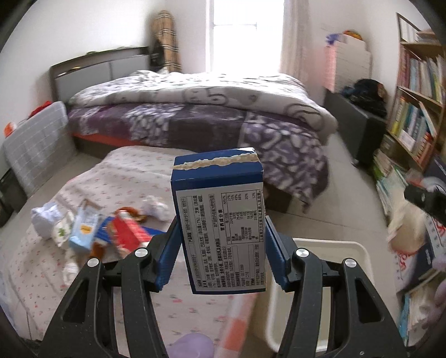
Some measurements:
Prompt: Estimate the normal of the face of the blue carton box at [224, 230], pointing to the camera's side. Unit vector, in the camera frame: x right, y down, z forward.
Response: (-0.04, 0.10, -0.99)

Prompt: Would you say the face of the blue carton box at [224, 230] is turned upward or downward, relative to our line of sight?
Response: downward

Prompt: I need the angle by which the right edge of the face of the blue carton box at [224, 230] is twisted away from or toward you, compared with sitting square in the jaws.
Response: 3° toward me

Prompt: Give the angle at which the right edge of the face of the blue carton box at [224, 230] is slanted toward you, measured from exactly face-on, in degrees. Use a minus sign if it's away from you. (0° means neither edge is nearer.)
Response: 2

